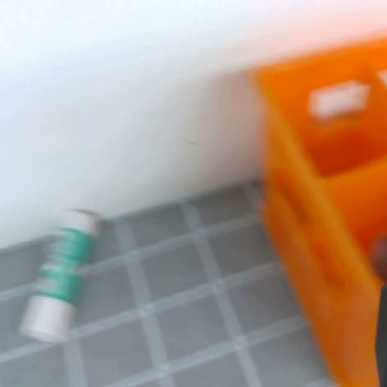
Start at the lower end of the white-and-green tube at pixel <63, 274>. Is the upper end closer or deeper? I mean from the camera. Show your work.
Ends: upper <84, 212>; lower <40, 340>
Axis, lower to upper (right, down, forward): x=0.17, y=-0.84, z=0.51
Result: deeper
